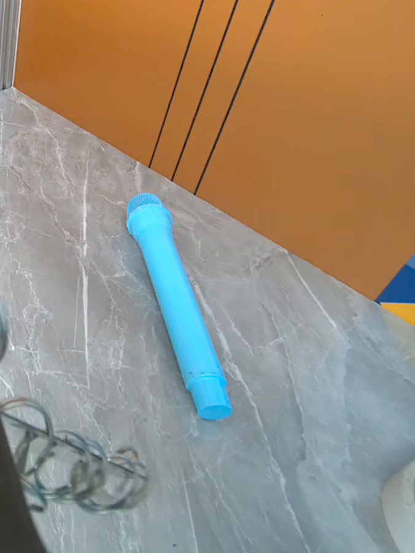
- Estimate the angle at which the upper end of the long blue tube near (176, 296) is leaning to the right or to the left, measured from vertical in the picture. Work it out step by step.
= Ends: upper (140, 193); lower (218, 419)
Result: to the left by 19°
